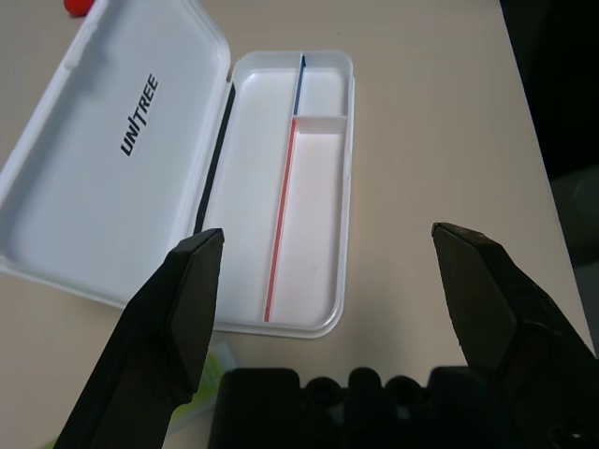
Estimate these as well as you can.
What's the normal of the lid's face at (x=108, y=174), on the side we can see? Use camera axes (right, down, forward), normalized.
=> x=0.91, y=-0.05, z=-0.41
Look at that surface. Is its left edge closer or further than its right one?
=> Closer.
